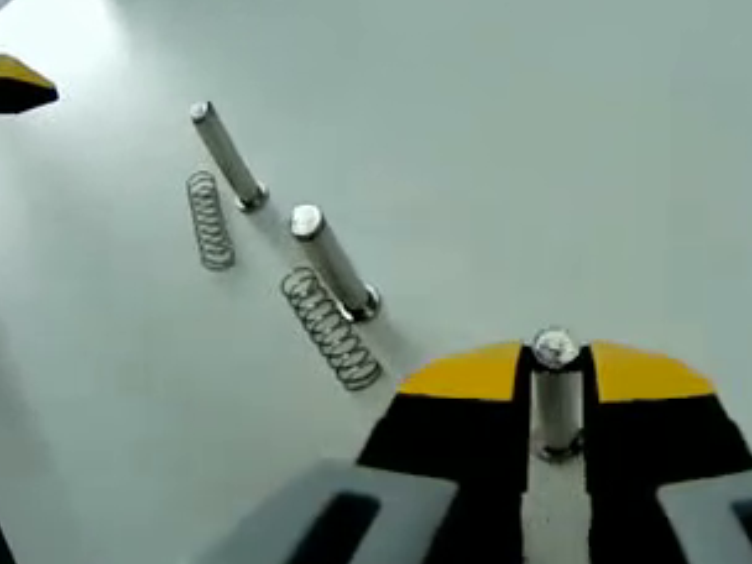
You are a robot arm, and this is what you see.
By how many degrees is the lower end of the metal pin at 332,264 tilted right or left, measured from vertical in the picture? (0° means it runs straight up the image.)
33° right

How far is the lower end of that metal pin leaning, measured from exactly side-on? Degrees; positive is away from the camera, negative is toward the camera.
54

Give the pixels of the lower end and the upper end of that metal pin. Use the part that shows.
369,319 and 296,207

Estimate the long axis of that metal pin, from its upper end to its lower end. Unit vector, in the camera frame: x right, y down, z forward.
x=0.27, y=0.48, z=0.83

